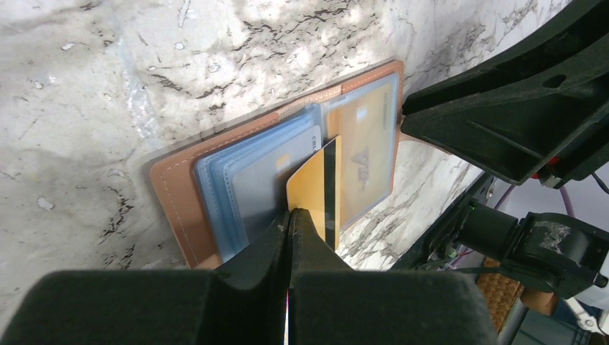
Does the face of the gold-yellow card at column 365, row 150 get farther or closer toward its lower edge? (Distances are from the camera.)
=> Farther
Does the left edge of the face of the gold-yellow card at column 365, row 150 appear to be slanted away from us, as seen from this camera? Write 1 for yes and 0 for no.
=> 0
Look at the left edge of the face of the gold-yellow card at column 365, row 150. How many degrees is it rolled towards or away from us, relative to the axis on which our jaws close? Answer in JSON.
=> {"direction": "towards", "degrees": 43}
